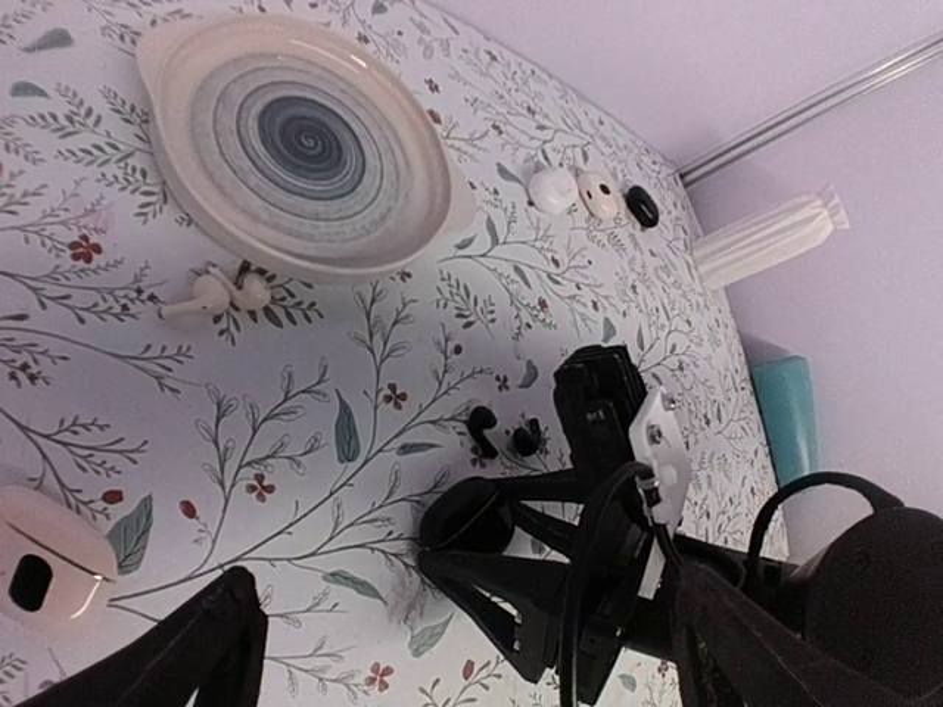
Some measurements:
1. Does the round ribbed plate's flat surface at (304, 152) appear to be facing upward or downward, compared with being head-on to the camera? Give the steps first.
Normal (right, down, forward): [0.67, -0.30, -0.68]
Result: upward
